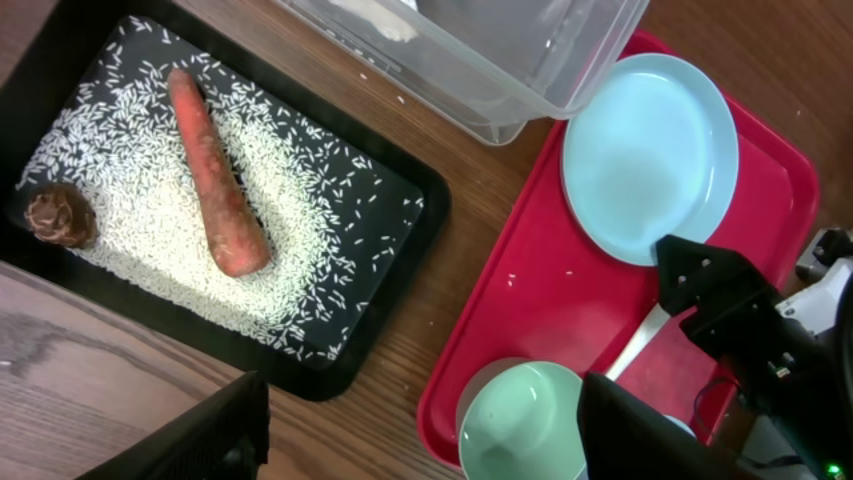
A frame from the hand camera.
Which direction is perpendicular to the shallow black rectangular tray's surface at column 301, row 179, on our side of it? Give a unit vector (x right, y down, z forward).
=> [0.25, 0.06, -0.97]
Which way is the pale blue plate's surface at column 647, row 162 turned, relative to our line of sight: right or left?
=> Right.
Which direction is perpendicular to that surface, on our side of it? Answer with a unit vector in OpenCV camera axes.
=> [0.24, 0.10, -0.97]
